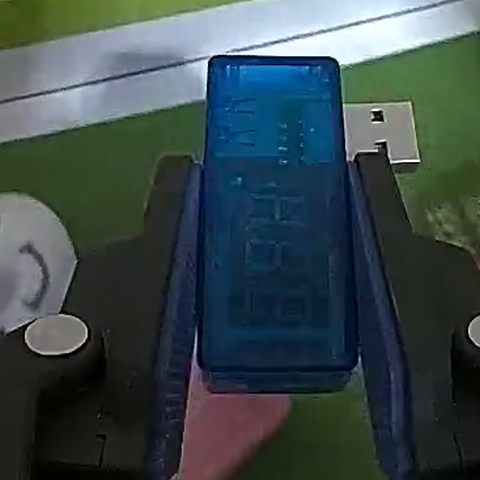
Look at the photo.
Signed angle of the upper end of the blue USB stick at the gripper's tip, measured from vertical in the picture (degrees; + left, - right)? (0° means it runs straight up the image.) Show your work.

Ends: upper (x=276, y=56); lower (x=276, y=392)
Result: 0

